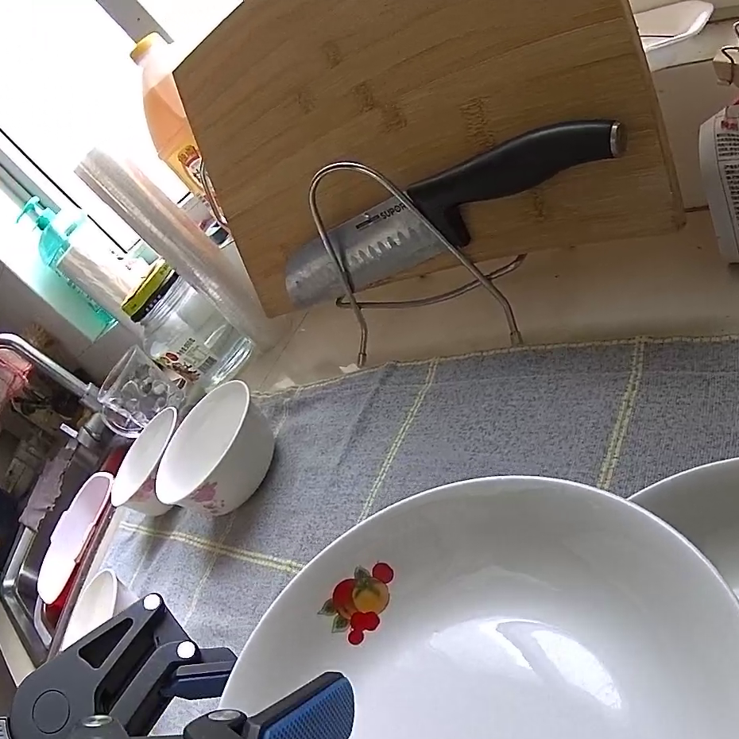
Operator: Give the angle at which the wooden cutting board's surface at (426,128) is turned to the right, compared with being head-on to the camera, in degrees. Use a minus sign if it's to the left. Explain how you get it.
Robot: Normal (right, down, forward): [-0.64, 0.45, -0.62]
Result: -37
